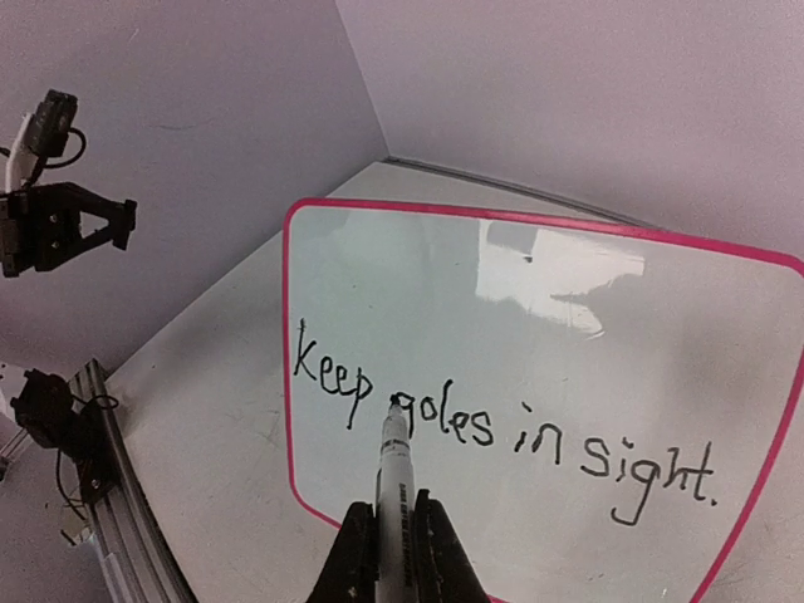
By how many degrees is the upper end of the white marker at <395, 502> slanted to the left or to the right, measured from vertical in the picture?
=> 0 degrees
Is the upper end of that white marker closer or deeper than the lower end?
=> deeper
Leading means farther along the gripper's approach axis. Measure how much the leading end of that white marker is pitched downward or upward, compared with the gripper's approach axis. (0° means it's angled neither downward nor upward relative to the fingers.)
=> downward by 13 degrees
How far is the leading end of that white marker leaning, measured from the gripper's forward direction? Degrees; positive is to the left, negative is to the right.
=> 0
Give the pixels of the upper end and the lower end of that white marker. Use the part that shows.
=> <394, 402> and <396, 602>
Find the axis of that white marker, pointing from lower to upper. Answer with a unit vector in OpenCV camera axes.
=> x=-0.02, y=-0.22, z=0.97
